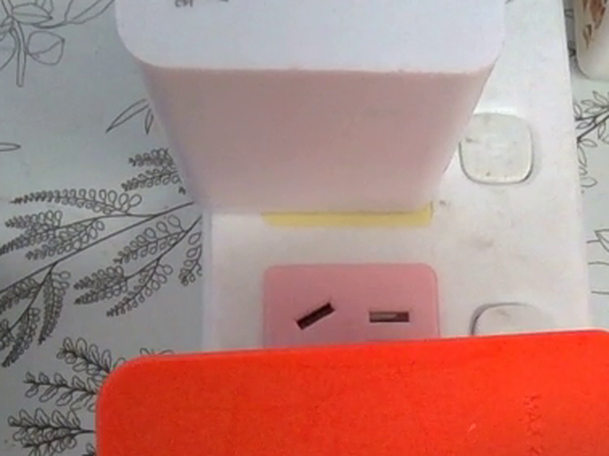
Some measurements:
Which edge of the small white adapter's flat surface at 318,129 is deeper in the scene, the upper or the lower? Lower.
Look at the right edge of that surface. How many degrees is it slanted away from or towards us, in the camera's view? 3 degrees away.
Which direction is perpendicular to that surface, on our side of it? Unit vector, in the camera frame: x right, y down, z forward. x=0.02, y=0.94, z=-0.35
